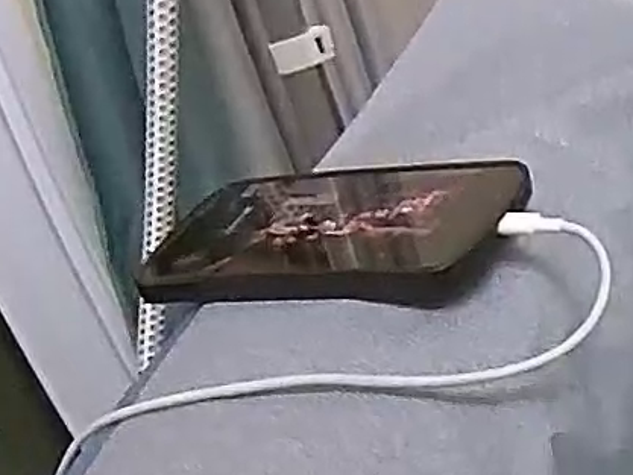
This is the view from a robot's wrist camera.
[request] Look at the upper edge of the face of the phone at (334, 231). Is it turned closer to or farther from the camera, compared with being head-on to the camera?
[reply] Farther.
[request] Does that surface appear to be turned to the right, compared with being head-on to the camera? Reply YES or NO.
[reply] NO
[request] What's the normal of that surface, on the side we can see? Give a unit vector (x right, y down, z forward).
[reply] (-0.34, -0.83, -0.44)
